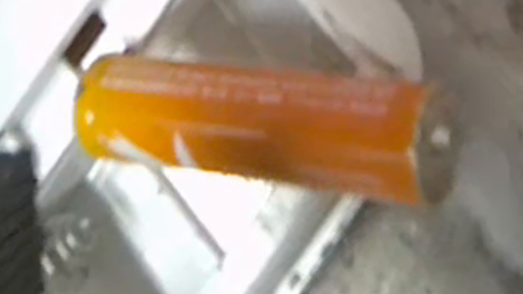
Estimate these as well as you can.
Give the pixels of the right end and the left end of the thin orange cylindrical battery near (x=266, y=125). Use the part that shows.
(x=454, y=154) and (x=78, y=97)
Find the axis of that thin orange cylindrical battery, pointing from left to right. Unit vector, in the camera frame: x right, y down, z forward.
[0.87, 0.13, -0.47]
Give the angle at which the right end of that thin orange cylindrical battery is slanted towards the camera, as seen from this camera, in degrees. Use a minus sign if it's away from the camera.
29
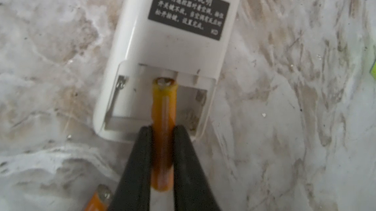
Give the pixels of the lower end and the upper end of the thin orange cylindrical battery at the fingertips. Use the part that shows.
(x=161, y=191) and (x=165, y=77)
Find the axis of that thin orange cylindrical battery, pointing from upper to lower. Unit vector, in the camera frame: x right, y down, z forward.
[-0.05, 0.94, 0.34]
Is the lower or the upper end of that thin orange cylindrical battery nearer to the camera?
Upper
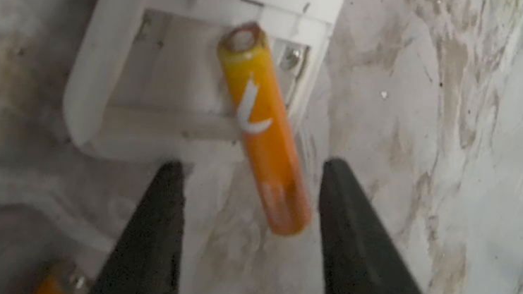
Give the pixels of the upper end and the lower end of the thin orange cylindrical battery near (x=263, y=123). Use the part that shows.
(x=237, y=27) and (x=294, y=234)
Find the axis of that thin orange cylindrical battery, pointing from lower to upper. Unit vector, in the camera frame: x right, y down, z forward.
[-0.24, -0.74, -0.63]
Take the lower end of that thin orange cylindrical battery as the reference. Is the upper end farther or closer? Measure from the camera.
Closer
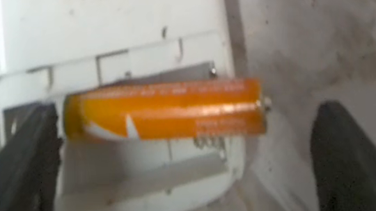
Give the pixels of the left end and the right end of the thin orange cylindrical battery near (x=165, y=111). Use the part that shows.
(x=63, y=116) and (x=265, y=107)
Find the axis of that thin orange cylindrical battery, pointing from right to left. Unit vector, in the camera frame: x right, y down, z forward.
[-1.00, 0.04, 0.09]
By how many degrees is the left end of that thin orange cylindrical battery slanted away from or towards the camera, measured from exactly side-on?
8° away
